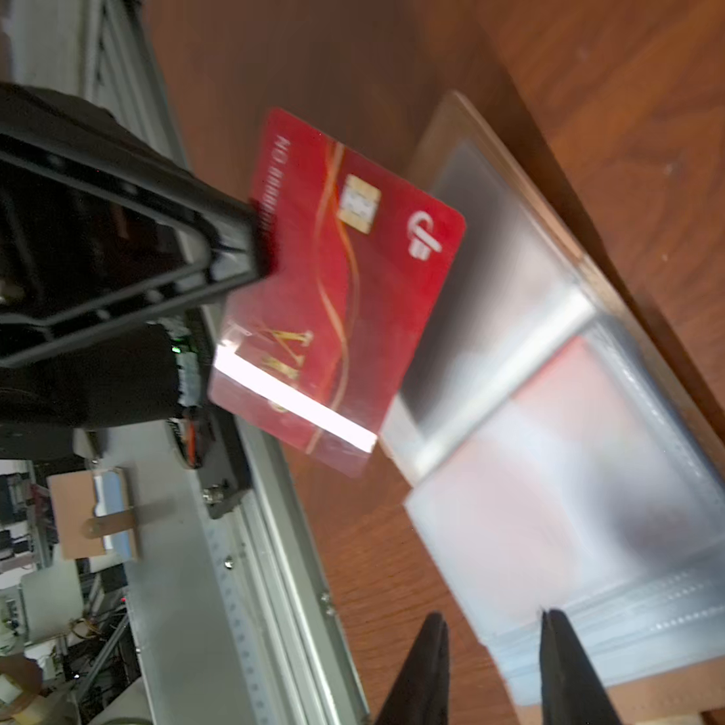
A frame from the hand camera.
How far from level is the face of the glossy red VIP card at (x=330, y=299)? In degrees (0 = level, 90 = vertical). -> 27 degrees
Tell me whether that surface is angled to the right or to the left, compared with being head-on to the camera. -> left
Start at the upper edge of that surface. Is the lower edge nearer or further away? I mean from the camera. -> further away
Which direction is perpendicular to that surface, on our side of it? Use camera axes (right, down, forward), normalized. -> (-0.48, 0.28, -0.83)
